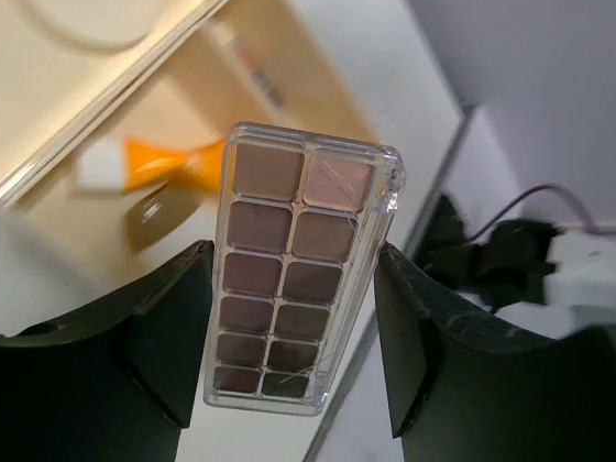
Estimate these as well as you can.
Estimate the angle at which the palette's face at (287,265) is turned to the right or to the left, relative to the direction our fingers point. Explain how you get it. Normal (right, down, forward): [0.02, 0.55, -0.83]
Fingers: [0.01, -0.81, 0.58]
Result: 2 degrees right
